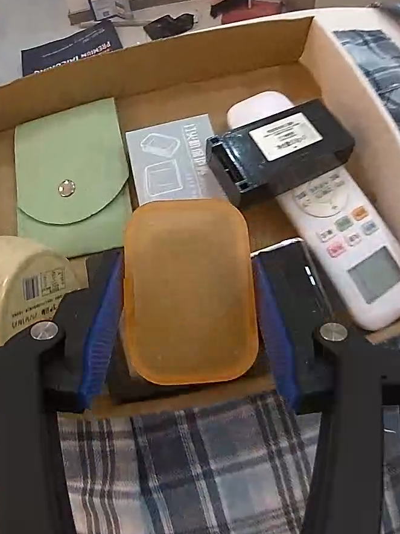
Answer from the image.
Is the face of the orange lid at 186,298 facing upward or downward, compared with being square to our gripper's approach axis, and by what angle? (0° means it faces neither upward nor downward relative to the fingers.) upward by 25 degrees
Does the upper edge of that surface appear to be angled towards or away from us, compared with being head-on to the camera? towards us
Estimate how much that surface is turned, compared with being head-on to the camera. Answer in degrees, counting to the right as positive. 0
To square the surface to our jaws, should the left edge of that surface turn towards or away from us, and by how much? 0 degrees
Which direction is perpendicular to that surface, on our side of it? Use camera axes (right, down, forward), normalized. x=0.04, y=0.11, z=-0.99
